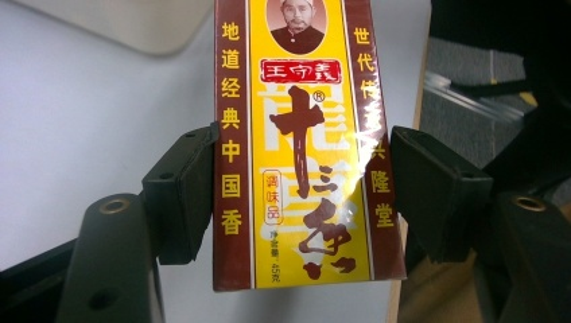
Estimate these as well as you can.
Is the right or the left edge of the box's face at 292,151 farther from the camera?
right
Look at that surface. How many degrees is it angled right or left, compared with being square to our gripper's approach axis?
7° right
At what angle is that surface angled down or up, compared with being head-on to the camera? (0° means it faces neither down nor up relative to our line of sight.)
15° up
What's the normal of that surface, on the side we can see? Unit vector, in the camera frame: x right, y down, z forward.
x=0.11, y=-0.23, z=-0.97
